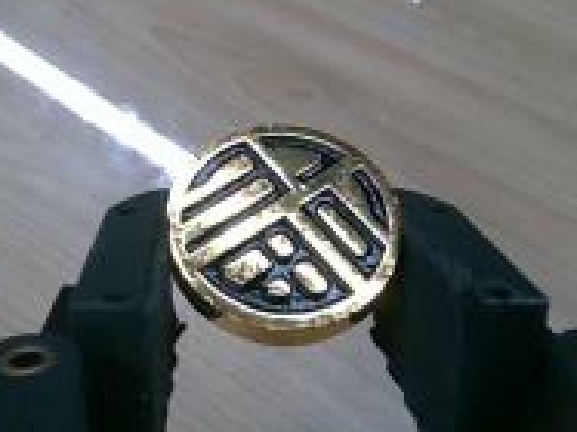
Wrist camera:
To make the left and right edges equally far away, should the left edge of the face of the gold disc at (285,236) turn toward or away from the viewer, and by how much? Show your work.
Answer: Normal (right, down, forward): x=0.03, y=-0.56, z=-0.83
Result: Turn it 2° away from the viewer.
